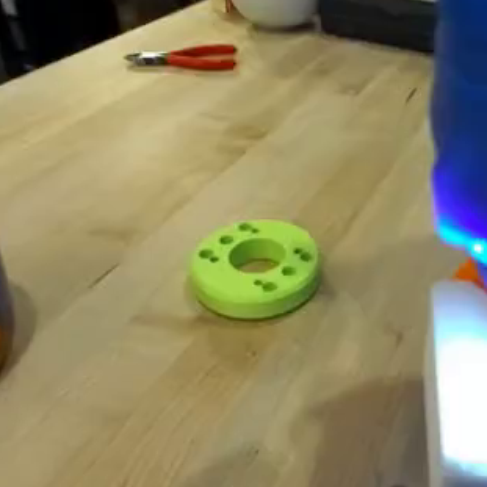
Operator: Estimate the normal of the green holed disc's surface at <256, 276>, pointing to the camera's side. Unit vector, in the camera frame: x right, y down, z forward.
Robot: x=-0.09, y=-0.77, z=-0.63
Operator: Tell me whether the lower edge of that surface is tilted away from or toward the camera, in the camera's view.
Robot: toward the camera
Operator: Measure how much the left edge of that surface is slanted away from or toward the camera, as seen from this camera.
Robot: away from the camera by 7 deg
